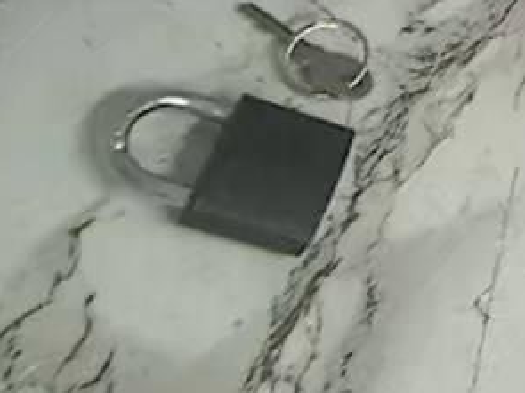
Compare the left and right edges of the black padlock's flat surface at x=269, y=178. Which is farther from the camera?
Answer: The right edge.
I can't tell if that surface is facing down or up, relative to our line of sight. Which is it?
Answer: Up.
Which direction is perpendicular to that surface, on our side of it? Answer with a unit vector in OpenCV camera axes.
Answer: [0.21, -0.40, -0.89]
